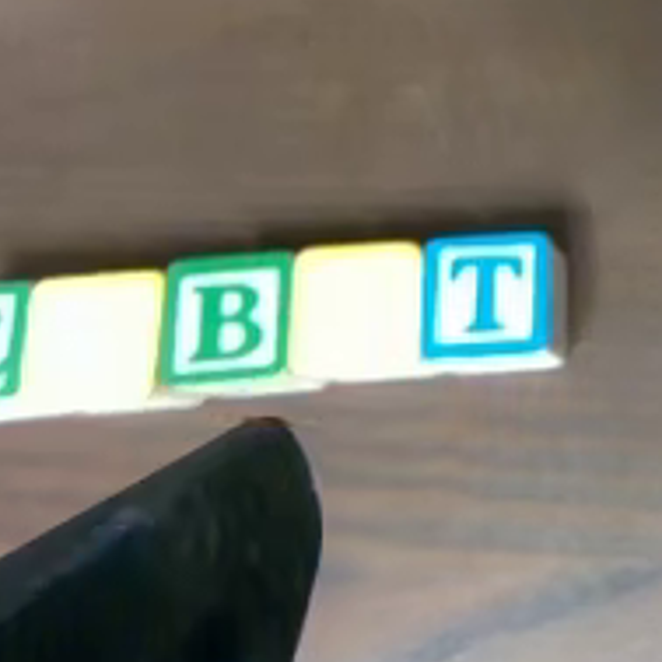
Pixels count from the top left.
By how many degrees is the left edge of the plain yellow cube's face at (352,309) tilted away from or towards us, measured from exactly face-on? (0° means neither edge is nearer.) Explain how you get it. Normal (right, down, forward): (-0.35, -0.12, -0.93)
Result: Away from us by 20 degrees.
